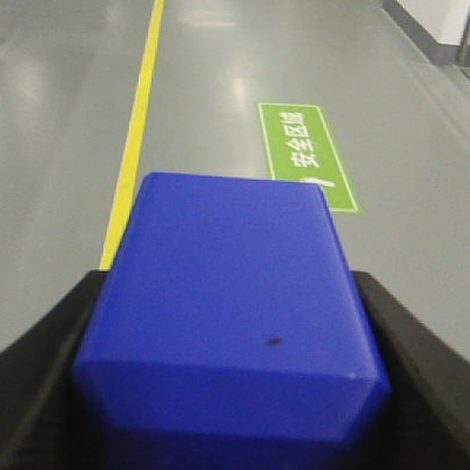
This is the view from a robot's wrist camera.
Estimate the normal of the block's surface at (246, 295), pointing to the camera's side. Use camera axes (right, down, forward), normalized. x=0.06, y=-0.87, z=-0.49
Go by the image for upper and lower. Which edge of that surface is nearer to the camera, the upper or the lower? the lower edge
